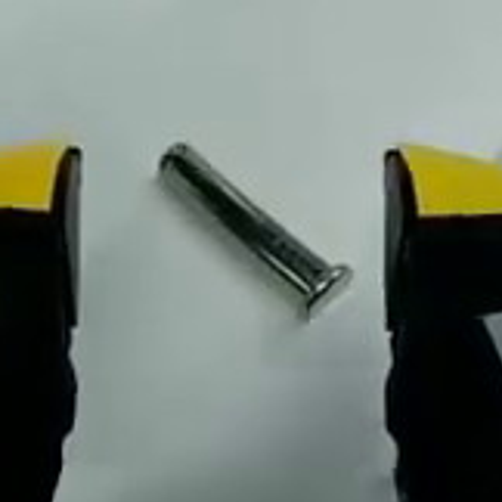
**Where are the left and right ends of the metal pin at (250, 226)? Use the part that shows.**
(168, 150) and (334, 297)

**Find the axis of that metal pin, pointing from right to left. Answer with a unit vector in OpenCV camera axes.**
[-0.67, -0.65, 0.34]

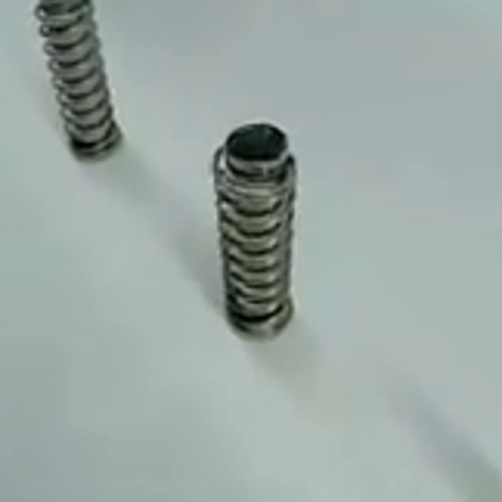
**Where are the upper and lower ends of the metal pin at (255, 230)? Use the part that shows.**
(254, 125) and (257, 336)

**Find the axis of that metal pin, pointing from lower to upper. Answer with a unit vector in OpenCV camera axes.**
[-0.01, -0.63, -0.78]

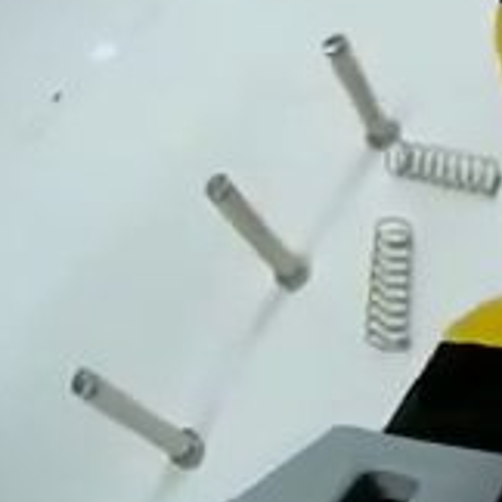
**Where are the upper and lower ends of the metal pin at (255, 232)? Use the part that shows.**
(210, 179) and (303, 282)

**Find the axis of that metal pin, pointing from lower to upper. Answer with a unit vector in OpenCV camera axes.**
[-0.54, -0.54, -0.65]

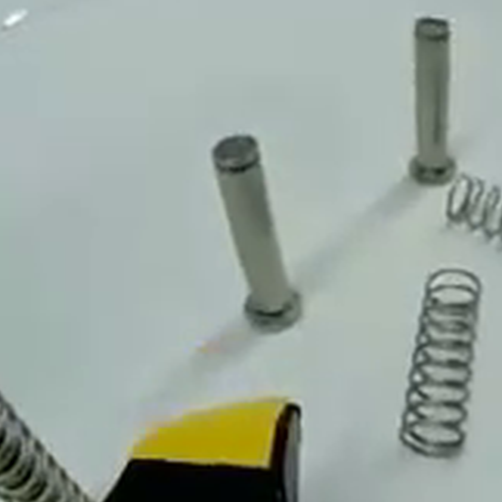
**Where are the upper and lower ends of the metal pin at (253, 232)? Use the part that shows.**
(232, 136) and (279, 327)

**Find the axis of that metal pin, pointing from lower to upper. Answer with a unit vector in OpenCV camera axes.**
[-0.18, -0.70, -0.69]

